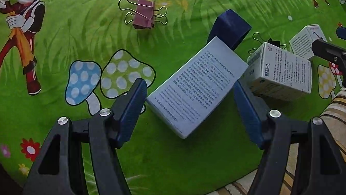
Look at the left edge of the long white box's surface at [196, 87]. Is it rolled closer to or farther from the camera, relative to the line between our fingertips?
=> Closer to the camera.
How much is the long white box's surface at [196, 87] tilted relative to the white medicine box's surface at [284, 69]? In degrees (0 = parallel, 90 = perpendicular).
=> 4 degrees.
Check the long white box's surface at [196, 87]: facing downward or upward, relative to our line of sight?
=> Upward.
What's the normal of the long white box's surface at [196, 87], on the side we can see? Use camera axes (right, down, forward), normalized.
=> [0.09, -0.16, -0.98]
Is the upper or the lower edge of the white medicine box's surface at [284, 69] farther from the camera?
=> The upper edge.
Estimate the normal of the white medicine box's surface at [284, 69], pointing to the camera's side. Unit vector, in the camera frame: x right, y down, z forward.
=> [0.02, -0.15, -0.99]
